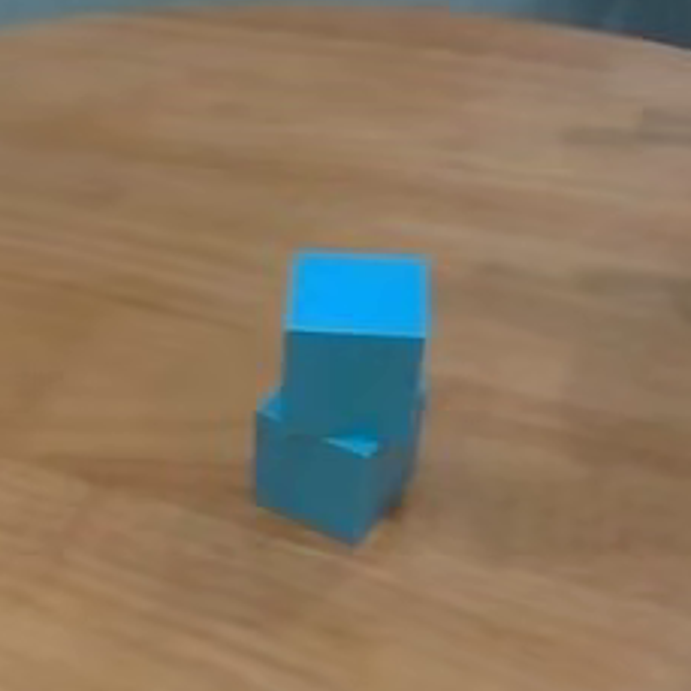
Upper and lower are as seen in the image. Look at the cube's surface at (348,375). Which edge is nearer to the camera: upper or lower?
The upper edge
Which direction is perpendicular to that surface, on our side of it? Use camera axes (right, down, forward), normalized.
[-0.04, 0.61, -0.79]
